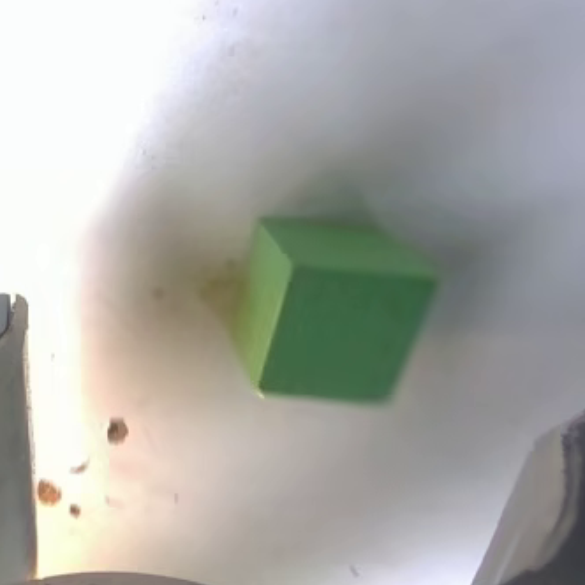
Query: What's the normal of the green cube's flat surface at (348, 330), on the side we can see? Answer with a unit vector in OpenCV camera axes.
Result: x=0.23, y=0.37, z=-0.90
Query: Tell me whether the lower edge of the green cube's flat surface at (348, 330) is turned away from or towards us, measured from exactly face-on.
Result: away from us
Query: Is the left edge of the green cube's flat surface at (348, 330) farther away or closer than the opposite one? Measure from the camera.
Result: closer
